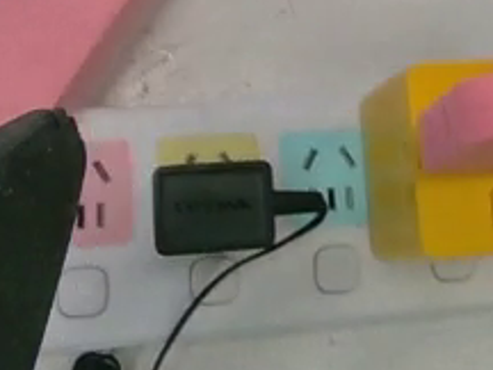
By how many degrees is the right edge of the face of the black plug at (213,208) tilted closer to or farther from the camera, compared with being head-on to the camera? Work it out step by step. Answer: Normal (right, down, forward): [0.06, -0.05, -1.00]
Result: 2 degrees farther.
